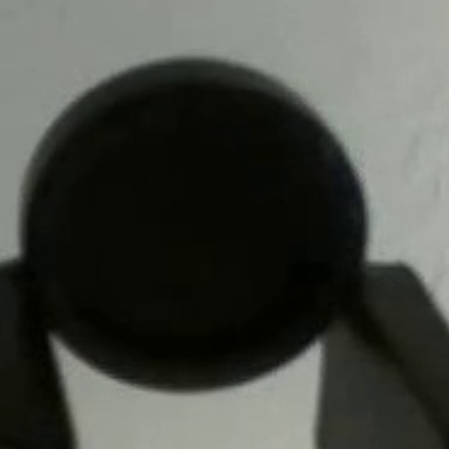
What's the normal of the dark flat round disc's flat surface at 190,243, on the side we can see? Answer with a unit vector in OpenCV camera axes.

x=0.10, y=0.00, z=-0.99

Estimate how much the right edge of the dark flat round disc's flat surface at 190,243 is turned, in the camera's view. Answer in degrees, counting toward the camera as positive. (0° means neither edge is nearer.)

-5

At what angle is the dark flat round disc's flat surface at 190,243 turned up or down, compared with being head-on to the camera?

1° down

